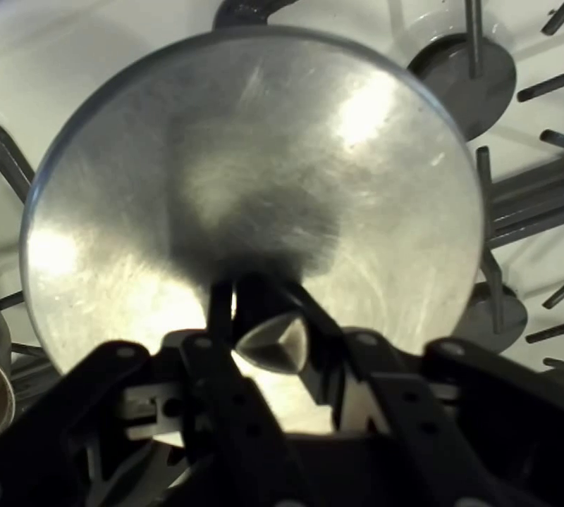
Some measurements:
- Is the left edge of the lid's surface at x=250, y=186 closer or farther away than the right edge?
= closer
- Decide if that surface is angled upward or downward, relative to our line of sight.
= downward
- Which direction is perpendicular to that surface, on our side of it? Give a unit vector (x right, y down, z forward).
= [0.25, 0.37, -0.90]
